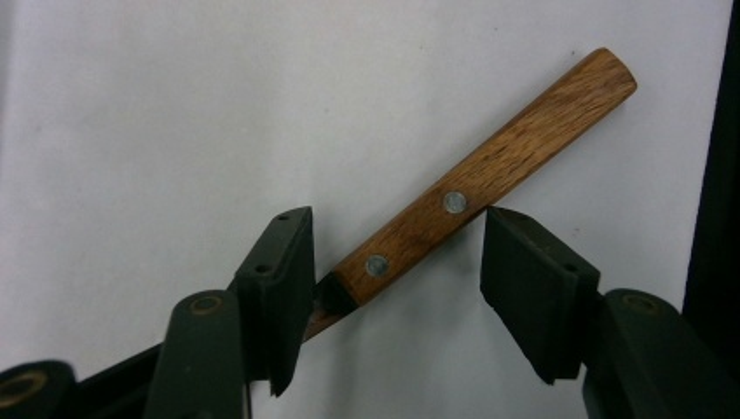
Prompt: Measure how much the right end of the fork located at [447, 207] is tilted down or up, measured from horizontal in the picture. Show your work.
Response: Ends: right [623, 65]; left [298, 327]
Result: up by 39°

